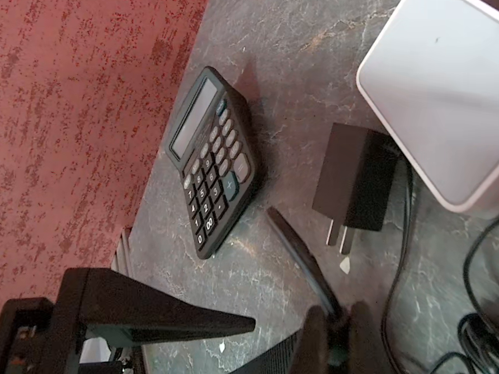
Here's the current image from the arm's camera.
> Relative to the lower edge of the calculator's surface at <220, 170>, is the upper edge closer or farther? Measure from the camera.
farther
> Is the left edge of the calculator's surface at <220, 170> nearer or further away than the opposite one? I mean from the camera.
further away
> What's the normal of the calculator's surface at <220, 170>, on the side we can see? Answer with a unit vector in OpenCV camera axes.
x=-0.84, y=-0.08, z=-0.54
